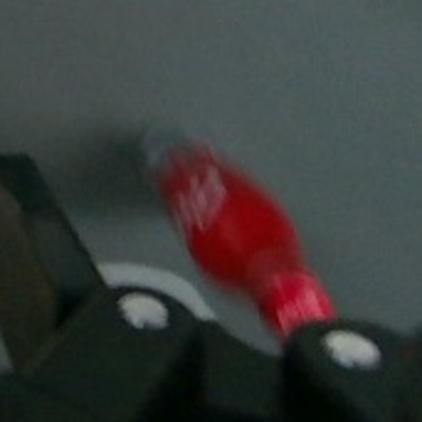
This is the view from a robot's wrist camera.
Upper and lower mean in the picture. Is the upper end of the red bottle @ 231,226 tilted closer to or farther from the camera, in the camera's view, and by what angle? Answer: 44 degrees farther from the camera
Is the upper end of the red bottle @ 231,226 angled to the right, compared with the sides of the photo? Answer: no
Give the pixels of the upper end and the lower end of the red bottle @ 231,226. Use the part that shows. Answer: 156,136 and 315,327
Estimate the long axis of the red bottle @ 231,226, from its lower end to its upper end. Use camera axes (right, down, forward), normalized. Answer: (-0.43, -0.56, 0.71)
